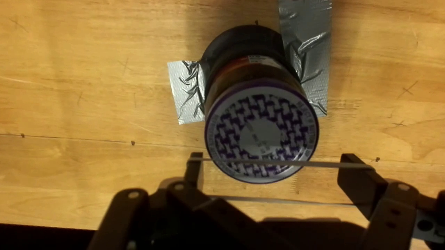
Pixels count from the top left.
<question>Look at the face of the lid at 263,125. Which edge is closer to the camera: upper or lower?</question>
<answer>The upper edge</answer>
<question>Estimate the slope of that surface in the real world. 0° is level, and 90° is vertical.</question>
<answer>4 degrees</answer>
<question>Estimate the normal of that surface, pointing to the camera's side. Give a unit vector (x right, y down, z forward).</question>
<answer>(-0.10, 0.43, -0.90)</answer>
